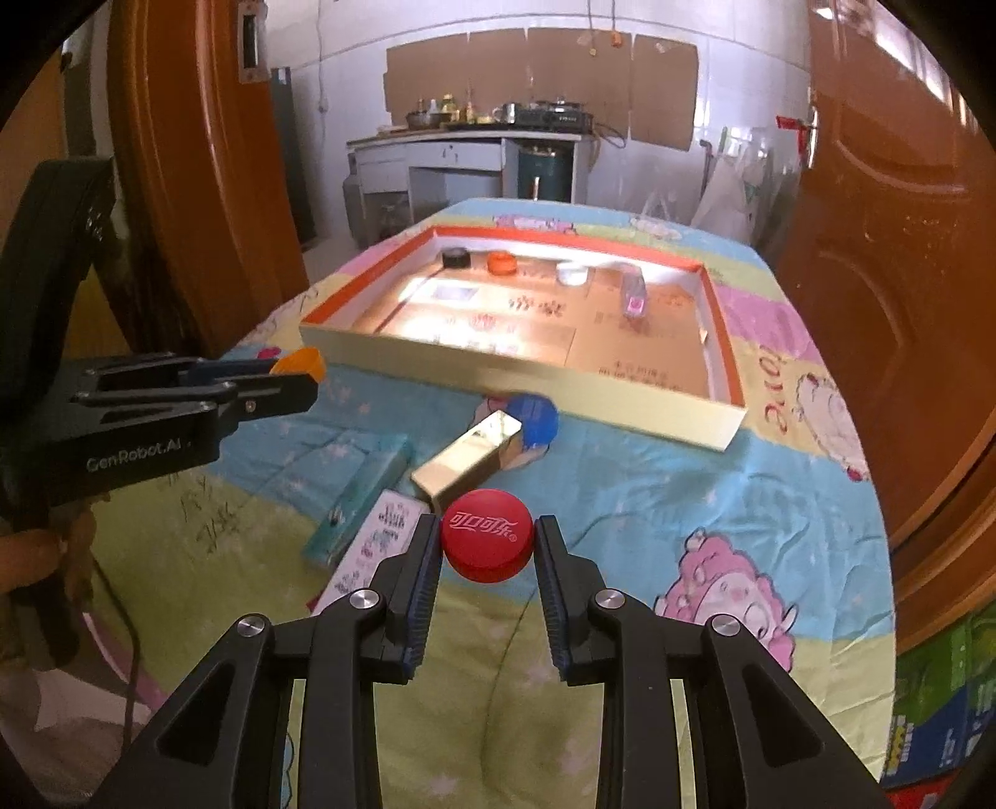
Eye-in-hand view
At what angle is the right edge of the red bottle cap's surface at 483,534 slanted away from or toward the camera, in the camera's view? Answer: Toward the camera by 5°.
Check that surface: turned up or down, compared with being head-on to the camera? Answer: Up.
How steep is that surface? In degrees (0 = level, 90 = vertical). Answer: 8°.
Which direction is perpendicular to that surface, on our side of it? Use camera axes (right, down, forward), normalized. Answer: [-0.05, -0.63, -0.77]
